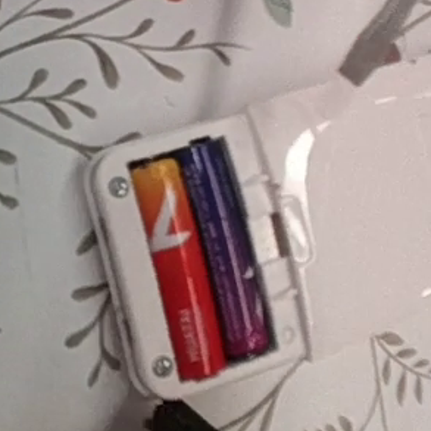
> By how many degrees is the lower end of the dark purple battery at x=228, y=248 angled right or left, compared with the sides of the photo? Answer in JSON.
{"direction": "right", "degrees": 13}
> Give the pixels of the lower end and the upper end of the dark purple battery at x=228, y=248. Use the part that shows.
x=249, y=357 and x=200, y=141
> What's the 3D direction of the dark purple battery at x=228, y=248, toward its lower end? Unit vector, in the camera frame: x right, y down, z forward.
(0.26, 0.97, 0.00)
